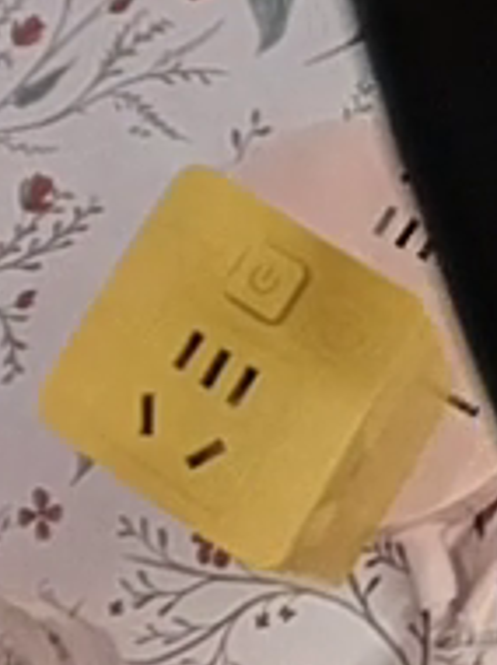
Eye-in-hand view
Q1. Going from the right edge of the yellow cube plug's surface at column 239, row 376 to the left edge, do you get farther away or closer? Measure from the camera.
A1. farther away

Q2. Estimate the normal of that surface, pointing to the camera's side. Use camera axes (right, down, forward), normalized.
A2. x=-0.26, y=-0.24, z=-0.93

